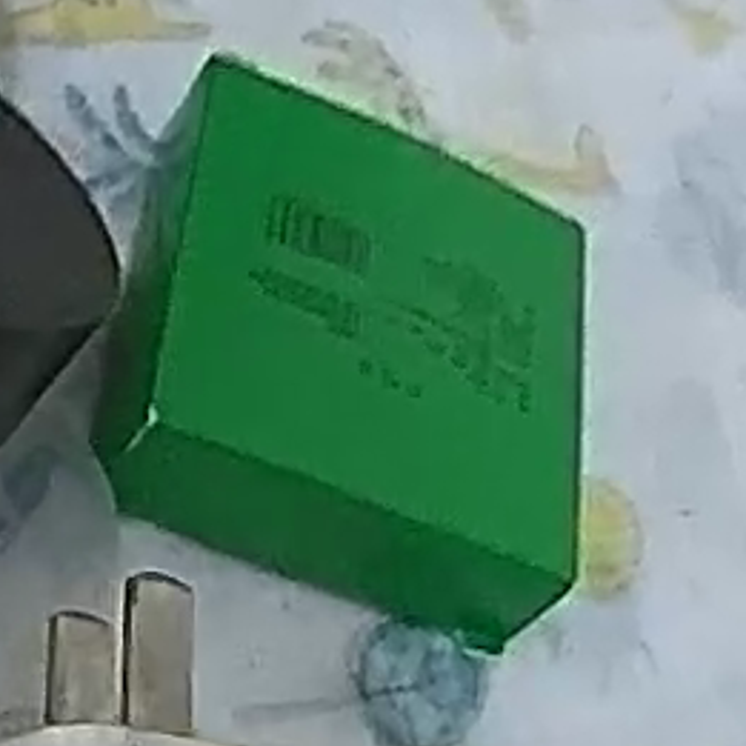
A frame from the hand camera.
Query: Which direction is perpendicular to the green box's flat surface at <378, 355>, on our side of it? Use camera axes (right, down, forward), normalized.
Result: (0.50, -0.47, -0.73)
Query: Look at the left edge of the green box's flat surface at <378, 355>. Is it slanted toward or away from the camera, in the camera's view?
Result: Toward.
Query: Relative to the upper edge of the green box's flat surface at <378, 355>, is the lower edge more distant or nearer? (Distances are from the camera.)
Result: Nearer.
